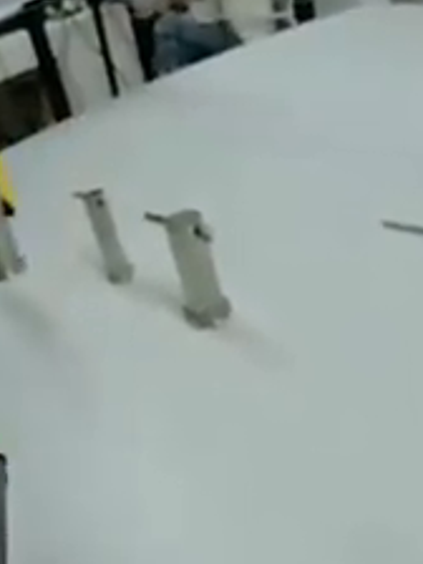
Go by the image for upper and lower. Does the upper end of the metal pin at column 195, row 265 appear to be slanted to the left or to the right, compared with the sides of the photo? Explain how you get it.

Ends: upper column 181, row 204; lower column 210, row 326
Result: Left

